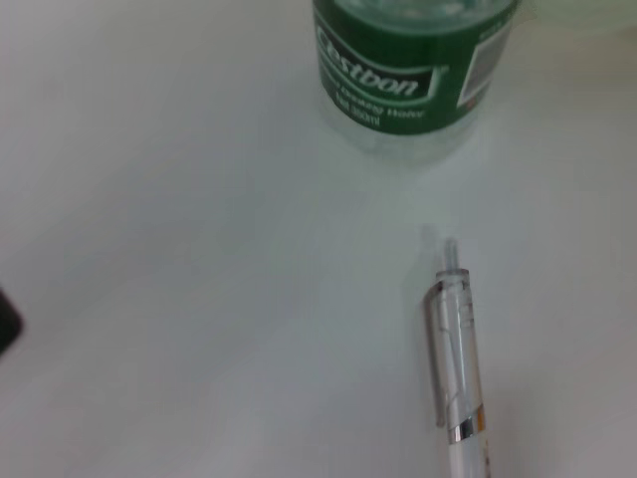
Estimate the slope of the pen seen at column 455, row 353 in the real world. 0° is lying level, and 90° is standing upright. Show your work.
Ends: upper column 445, row 239; lower column 466, row 477
Axis, lower to upper (right, down, forward): (-0.03, -0.96, 0.27)
Up: (-0.06, -0.28, -0.96)
Result: 1°
